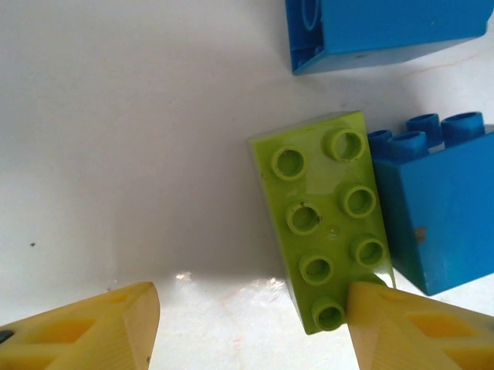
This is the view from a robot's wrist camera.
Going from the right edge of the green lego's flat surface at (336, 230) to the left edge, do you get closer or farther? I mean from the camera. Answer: closer
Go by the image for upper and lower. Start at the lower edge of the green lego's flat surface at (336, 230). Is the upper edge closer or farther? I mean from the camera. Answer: closer
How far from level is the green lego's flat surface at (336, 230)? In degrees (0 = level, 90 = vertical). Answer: 1°
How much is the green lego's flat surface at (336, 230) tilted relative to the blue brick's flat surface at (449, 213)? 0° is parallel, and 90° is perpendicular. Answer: 2°
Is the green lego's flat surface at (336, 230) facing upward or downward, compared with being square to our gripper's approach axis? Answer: up
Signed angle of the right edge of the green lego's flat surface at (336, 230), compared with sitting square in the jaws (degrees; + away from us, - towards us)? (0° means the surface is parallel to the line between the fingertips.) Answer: 5
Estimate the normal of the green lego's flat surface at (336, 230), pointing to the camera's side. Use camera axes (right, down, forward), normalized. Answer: x=0.07, y=0.20, z=-0.98
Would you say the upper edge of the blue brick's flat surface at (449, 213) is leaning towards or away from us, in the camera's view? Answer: towards
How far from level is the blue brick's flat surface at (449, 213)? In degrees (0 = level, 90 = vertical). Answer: 3°
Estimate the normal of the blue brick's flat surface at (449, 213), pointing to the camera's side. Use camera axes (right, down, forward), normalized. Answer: x=0.04, y=0.18, z=-0.98
